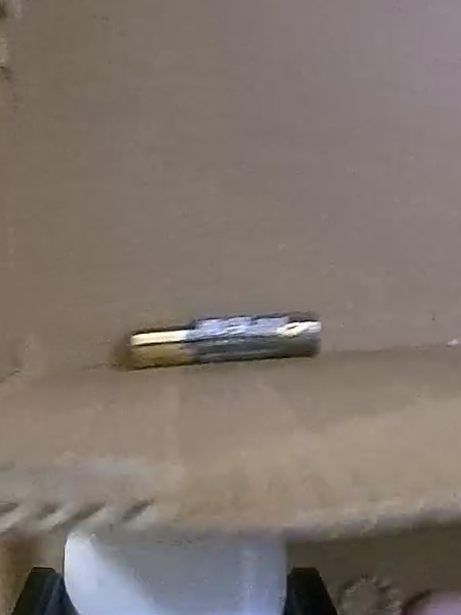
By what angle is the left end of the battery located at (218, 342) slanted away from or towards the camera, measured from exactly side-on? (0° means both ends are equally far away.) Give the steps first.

Ends: left (115, 352); right (321, 334)
Axis, right to left (right, down, forward): x=-0.99, y=0.09, z=-0.08
Result: 3 degrees towards the camera

